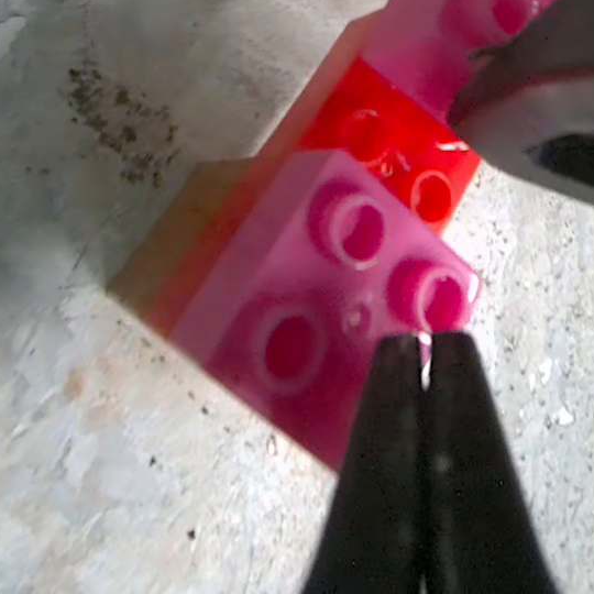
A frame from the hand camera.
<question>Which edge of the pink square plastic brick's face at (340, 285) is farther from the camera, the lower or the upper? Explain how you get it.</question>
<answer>Normal (right, down, forward): (0.20, 0.20, -0.96)
Result: the lower edge</answer>
